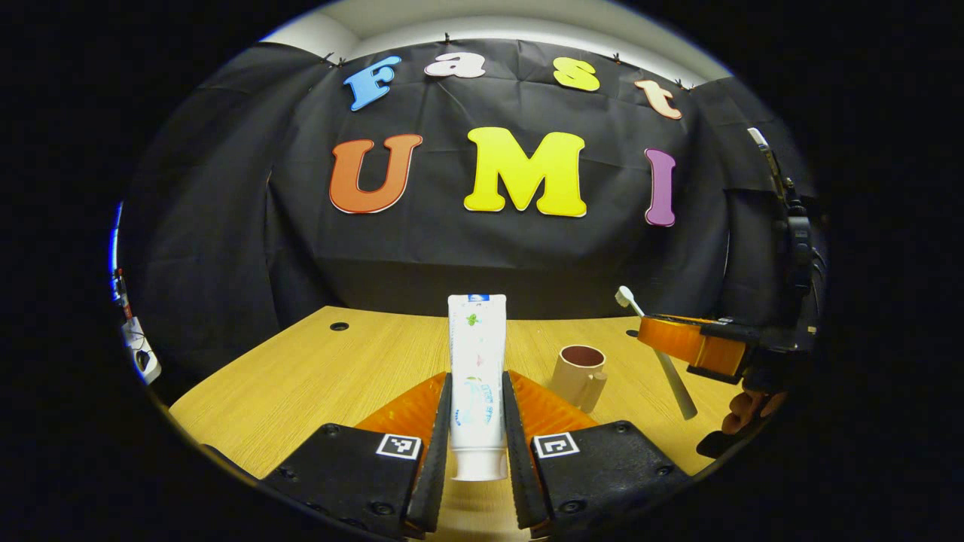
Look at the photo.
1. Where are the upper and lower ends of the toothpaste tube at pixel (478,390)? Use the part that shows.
(477,294) and (479,482)
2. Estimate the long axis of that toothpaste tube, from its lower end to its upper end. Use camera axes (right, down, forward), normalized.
[-0.02, -0.81, 0.59]
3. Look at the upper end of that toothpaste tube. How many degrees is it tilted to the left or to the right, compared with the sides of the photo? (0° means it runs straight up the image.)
Left by 1 deg.
